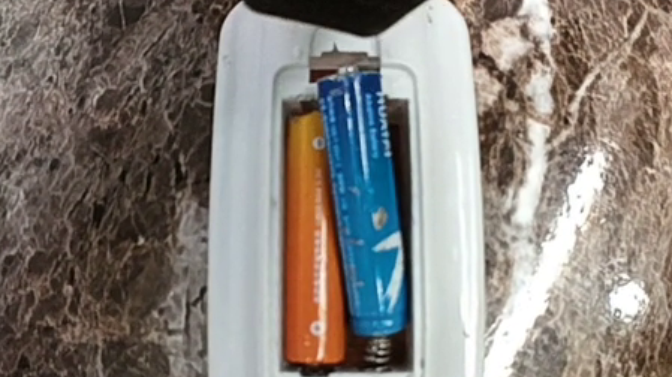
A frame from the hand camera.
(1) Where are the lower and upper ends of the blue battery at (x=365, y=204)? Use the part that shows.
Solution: (x=381, y=336) and (x=348, y=72)
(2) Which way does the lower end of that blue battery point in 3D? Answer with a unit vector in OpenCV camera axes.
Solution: (0.13, 0.99, -0.01)
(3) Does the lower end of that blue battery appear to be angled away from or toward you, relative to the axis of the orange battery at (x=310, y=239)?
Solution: Away
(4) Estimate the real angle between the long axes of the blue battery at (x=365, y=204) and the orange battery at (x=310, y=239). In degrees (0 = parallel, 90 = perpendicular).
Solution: 13°
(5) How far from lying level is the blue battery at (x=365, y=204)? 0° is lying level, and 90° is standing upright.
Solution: 12°
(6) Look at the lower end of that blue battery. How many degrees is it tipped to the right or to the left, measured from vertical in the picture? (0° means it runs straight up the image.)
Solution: 7° right
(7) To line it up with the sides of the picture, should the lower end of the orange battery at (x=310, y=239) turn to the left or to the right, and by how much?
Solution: Turn it 3° left
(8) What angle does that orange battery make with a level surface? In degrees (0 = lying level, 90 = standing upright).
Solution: 0°
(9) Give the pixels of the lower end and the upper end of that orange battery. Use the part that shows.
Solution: (x=317, y=366) and (x=303, y=111)
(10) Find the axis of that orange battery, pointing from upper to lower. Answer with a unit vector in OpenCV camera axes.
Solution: (0.06, 0.97, -0.22)
